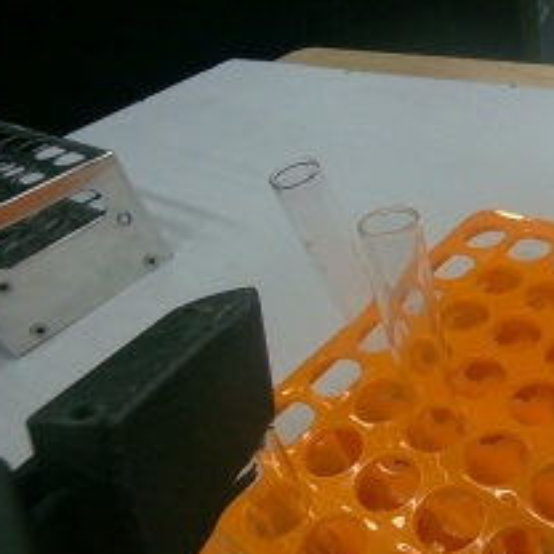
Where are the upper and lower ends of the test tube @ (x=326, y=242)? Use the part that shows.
(x=288, y=165) and (x=363, y=314)
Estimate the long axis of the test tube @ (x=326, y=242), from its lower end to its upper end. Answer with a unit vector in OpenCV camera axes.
(-0.39, -0.66, -0.64)
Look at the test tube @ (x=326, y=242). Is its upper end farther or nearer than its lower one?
nearer
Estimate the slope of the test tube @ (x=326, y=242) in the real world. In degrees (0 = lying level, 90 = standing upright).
81°
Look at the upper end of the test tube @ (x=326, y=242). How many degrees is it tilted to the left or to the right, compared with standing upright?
to the left by 4°
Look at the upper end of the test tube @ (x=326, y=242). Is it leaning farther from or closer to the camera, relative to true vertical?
closer to the camera
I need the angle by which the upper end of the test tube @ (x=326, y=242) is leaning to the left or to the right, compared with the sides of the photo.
to the left by 27°
